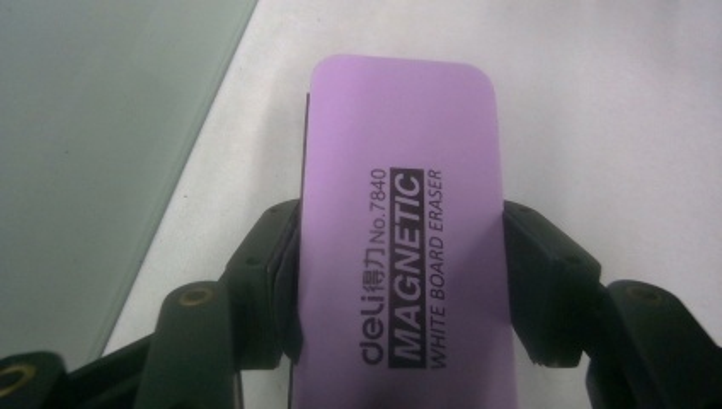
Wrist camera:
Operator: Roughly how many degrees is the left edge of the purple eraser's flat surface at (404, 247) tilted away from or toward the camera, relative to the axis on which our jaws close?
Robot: 5° toward the camera
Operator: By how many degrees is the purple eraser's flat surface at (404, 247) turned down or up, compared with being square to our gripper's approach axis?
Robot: 31° up
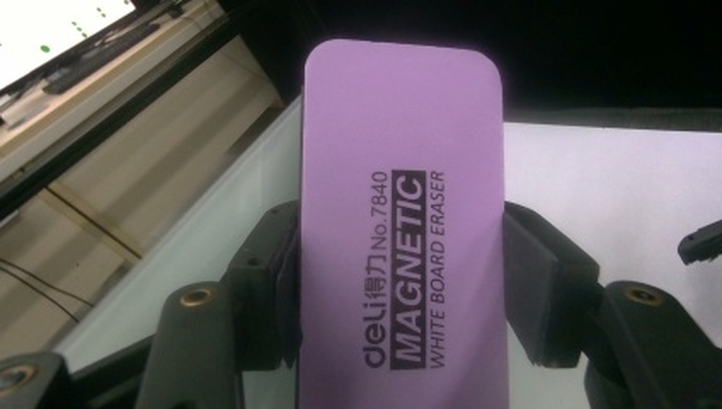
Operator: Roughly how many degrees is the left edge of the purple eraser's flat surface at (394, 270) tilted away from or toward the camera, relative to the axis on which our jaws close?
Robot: 6° toward the camera
